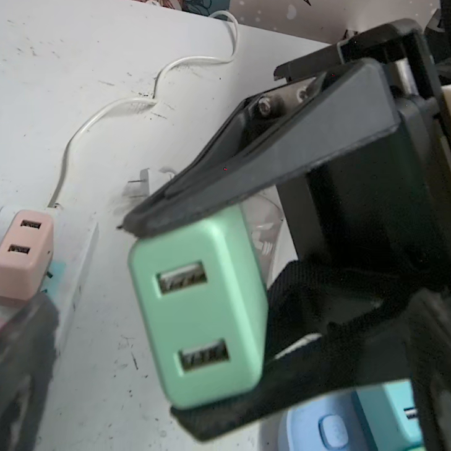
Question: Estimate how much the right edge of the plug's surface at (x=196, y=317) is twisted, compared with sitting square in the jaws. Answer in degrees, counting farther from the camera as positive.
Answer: -8

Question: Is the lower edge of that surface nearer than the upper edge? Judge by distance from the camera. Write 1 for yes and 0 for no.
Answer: 0

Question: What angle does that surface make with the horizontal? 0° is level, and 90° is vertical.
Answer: 56 degrees.

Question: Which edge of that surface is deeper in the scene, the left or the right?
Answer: The left edge.

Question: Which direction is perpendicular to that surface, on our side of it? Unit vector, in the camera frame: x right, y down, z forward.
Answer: (-0.13, 0.30, -0.95)

